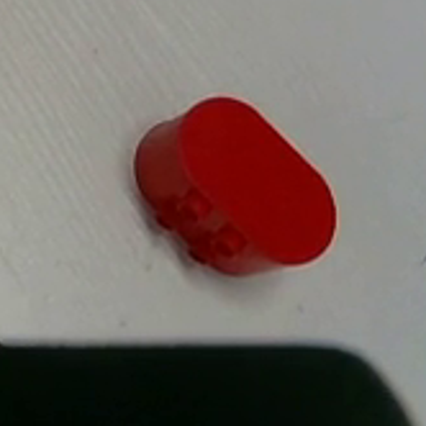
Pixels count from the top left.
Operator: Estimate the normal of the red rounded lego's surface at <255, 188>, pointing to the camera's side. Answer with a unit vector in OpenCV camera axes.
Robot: x=0.50, y=-0.18, z=-0.85
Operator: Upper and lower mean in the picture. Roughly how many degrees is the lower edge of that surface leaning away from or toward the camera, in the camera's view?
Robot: Toward the camera by 14°.
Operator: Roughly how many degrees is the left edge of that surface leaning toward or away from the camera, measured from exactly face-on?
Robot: Toward the camera by 33°.
